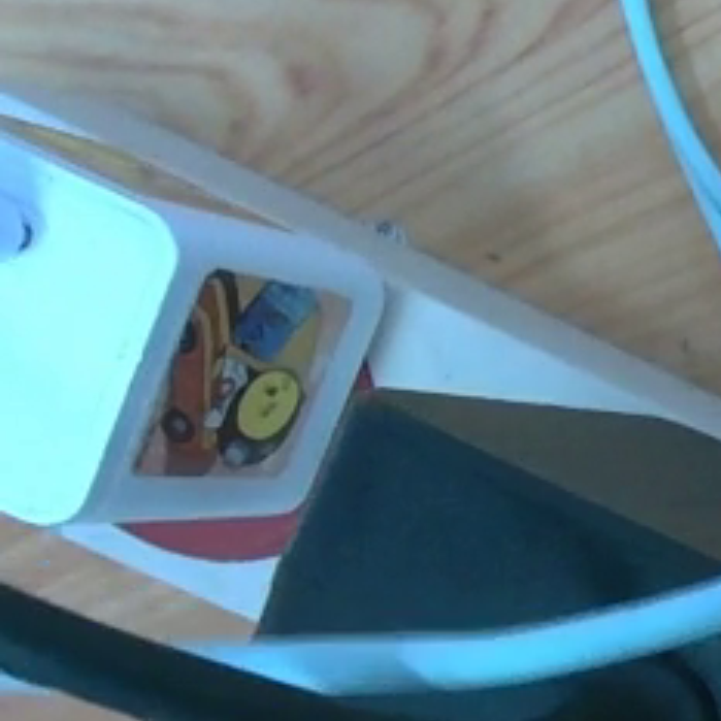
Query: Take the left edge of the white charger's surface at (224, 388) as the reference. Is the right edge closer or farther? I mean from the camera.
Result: farther
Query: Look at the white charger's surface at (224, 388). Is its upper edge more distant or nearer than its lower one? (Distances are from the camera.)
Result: nearer
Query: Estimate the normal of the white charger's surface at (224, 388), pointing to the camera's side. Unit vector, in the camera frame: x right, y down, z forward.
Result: (0.78, 0.41, -0.48)
